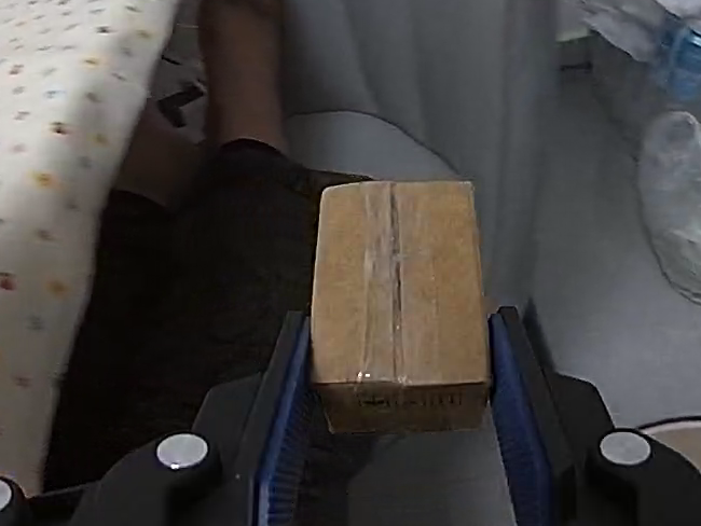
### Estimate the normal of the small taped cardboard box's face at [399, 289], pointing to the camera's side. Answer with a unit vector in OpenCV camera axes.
x=-0.11, y=-0.54, z=-0.83

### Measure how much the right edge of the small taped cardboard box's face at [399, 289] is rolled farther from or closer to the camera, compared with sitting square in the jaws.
3° closer

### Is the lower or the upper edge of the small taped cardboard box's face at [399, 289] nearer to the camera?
lower

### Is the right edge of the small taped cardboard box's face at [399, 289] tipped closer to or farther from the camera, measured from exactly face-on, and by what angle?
3° closer

